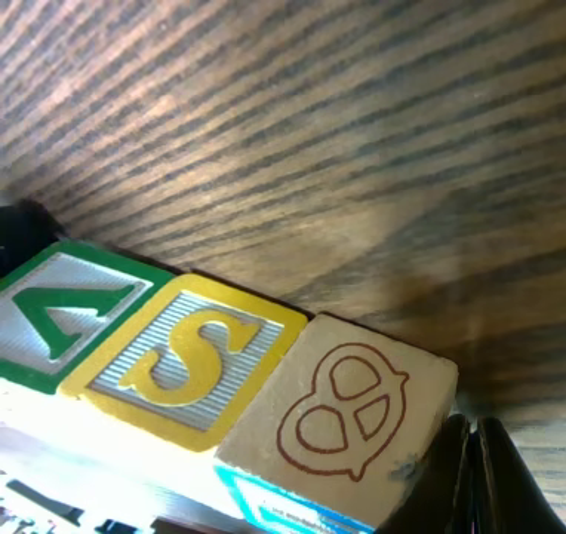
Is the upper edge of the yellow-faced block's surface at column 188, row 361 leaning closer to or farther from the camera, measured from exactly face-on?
Farther from the camera

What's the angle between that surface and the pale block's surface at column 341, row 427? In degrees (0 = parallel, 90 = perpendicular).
2°

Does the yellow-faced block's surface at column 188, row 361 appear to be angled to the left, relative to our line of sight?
Yes

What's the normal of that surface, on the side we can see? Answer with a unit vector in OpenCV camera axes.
[-0.26, -0.59, -0.76]

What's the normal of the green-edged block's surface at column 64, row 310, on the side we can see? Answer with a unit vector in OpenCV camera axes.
[-0.24, -0.61, -0.76]

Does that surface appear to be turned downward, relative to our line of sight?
No

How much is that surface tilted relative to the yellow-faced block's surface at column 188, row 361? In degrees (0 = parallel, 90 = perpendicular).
2°

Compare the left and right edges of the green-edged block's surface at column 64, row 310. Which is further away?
The left edge

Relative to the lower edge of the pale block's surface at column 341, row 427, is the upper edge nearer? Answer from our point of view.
No

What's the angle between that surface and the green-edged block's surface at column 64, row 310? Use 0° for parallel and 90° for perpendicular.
2°

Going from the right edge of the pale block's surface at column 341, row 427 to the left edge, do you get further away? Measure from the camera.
Yes

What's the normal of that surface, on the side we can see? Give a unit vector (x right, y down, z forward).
[-0.23, -0.58, -0.78]

